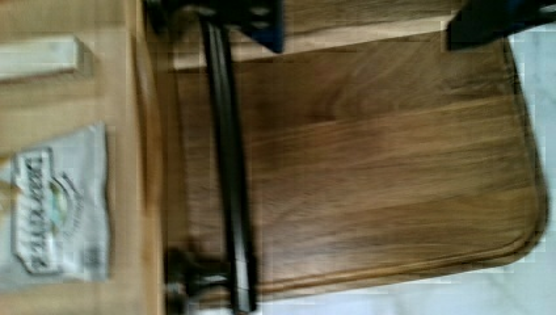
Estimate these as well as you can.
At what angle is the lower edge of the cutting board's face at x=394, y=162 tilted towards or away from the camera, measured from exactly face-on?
11° towards the camera

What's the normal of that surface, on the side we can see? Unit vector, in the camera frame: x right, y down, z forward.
[-0.02, -0.19, -0.98]

